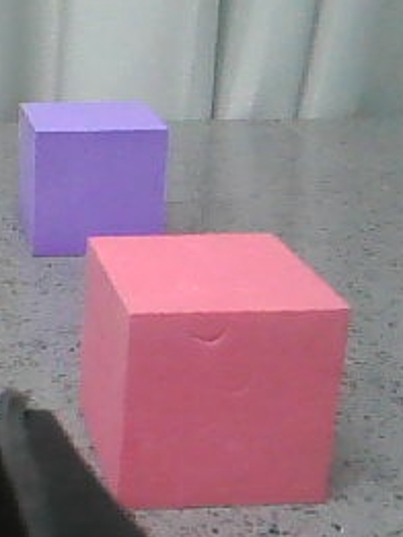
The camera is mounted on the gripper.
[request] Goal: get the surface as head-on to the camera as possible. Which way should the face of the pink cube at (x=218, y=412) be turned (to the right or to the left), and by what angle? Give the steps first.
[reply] Normal (right, down, forward): x=0.24, y=0.36, z=-0.90
Result: Turn it left by 16 degrees
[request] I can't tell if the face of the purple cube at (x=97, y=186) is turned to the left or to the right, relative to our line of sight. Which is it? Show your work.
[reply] Normal (right, down, forward): x=0.25, y=0.38, z=-0.89
Result: Right
